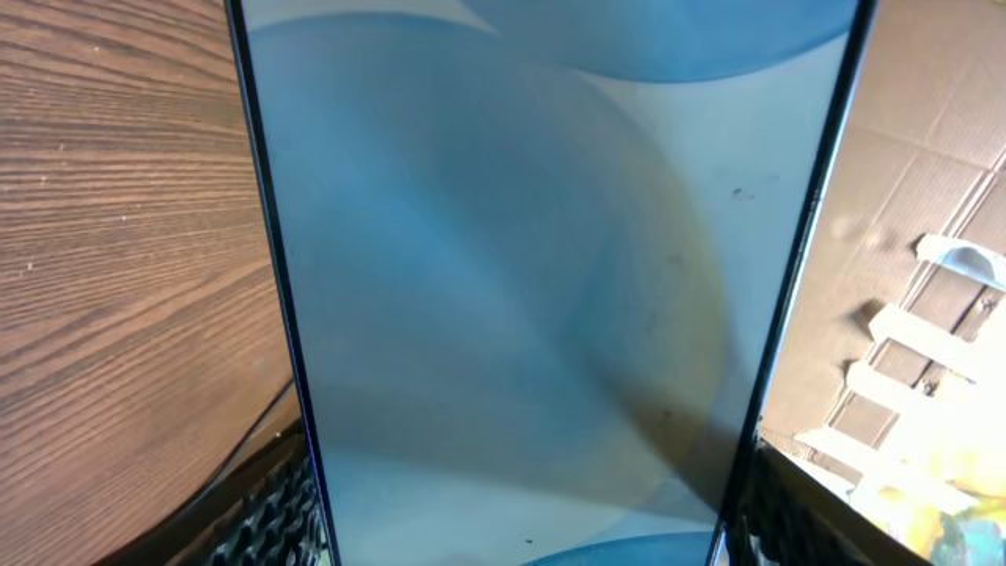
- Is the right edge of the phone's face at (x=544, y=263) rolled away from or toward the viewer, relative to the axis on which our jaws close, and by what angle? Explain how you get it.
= Normal (right, down, forward): [-0.02, 0.39, -0.92]
Line between the fingertips: [1.00, 0.01, 0.00]
Result: 1° toward the viewer.
